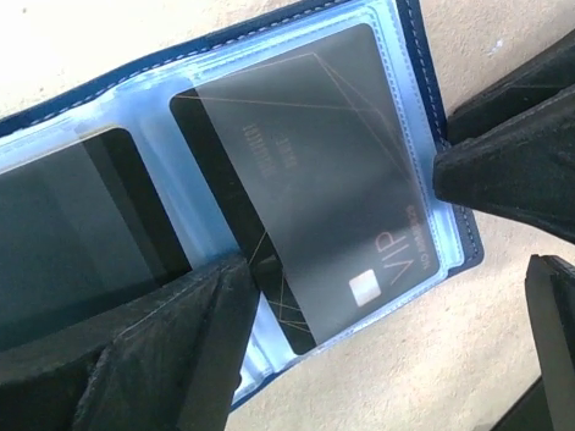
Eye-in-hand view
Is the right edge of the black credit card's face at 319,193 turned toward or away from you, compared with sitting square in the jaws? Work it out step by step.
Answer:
Normal (right, down, forward): x=0.29, y=0.33, z=-0.90
Line between the fingertips: x=0.97, y=0.02, z=-0.23
Result: Away
